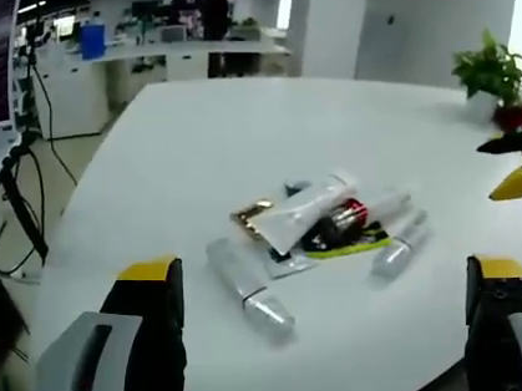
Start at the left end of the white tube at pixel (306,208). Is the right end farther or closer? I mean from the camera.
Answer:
farther
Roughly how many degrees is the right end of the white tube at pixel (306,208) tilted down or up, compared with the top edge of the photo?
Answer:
up by 37°
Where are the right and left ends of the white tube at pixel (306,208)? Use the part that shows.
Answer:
(350,174) and (261,240)
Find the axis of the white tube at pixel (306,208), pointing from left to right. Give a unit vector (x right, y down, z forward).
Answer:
x=0.75, y=-0.44, z=0.50
